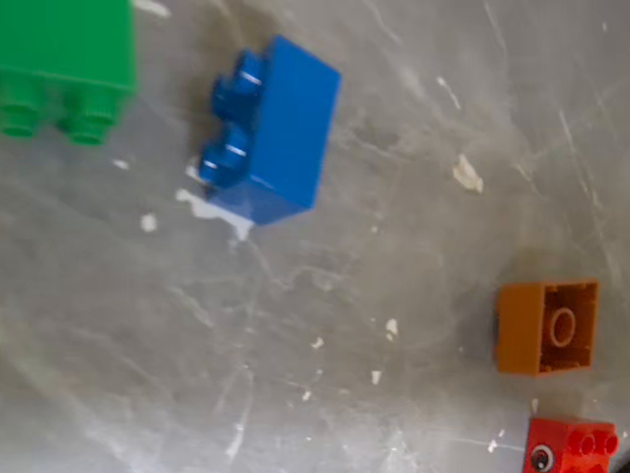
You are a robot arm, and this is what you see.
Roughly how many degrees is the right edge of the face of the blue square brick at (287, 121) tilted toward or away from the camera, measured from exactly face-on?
away by 27 degrees
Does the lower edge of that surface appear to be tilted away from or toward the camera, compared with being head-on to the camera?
toward
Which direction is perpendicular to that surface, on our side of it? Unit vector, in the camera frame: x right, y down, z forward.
(0.48, -0.11, -0.87)
